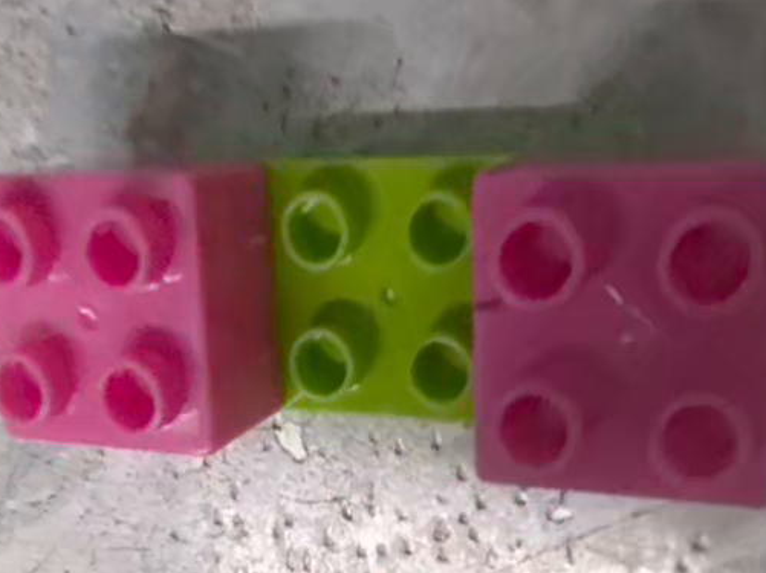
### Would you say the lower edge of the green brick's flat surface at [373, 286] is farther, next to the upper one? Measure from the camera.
yes

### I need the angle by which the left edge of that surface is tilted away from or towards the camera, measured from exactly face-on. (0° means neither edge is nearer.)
away from the camera by 18 deg

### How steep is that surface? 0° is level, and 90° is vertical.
0 deg

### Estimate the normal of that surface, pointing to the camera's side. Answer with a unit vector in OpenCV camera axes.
[-0.30, 0.16, -0.94]

